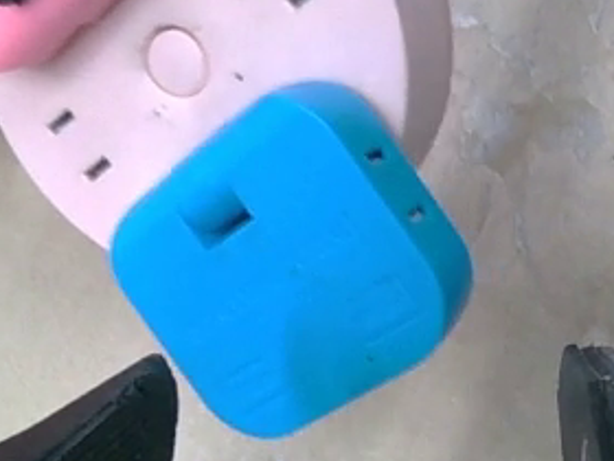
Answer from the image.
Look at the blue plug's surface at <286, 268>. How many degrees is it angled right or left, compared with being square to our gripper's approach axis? left by 26°
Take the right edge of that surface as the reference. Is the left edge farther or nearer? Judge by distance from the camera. farther
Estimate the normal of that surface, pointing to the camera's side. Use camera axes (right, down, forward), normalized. x=-0.49, y=0.34, z=-0.80
